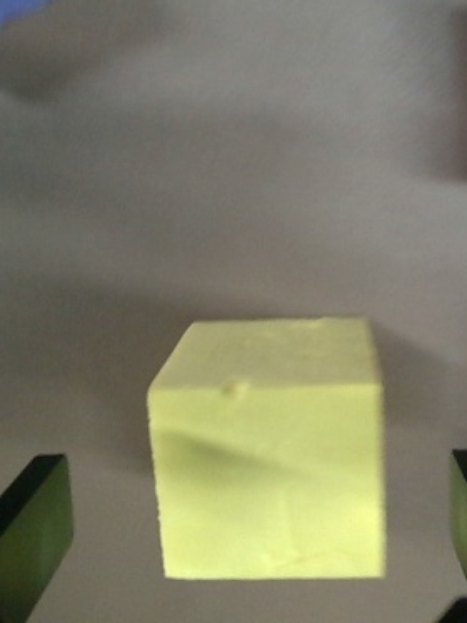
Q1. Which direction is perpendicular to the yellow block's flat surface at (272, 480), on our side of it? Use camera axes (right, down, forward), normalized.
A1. [-0.13, 0.30, -0.95]

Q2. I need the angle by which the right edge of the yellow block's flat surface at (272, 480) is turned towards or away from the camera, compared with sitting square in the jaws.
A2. towards by 2°

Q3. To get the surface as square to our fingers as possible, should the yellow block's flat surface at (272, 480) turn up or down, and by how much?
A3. turn it up by 3°

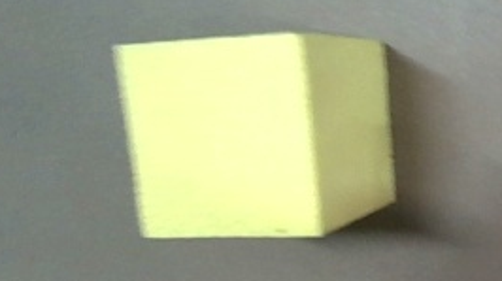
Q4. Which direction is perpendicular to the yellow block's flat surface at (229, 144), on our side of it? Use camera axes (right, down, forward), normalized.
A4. [-0.49, 0.11, -0.87]

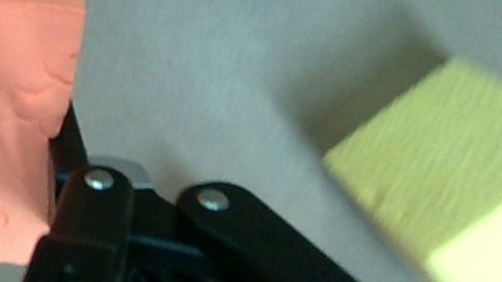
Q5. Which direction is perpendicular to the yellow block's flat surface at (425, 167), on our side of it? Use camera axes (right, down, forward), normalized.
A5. [-0.56, -0.67, -0.49]

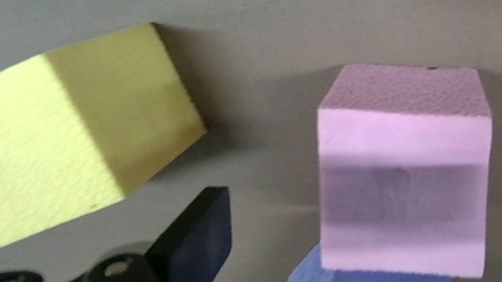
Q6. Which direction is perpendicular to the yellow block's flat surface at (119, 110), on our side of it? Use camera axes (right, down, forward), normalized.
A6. [0.82, -0.30, -0.50]

